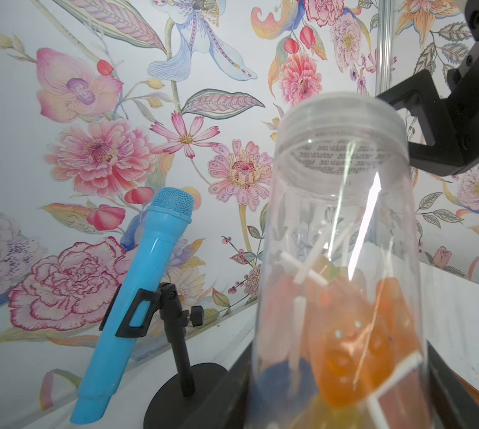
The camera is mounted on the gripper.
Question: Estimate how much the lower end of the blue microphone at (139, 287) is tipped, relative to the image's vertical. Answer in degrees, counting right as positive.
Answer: -23

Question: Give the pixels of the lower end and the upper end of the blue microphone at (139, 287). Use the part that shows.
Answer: (81, 424) and (180, 189)

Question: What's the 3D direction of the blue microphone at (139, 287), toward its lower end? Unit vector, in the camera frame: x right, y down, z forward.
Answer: x=-0.29, y=0.93, z=-0.22

